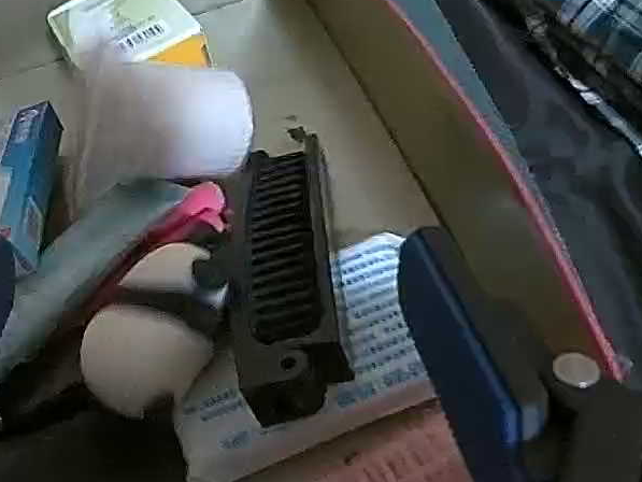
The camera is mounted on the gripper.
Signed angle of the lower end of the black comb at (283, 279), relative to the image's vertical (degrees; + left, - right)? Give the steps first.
Ends: lower (289, 425); upper (275, 131)
Result: -3

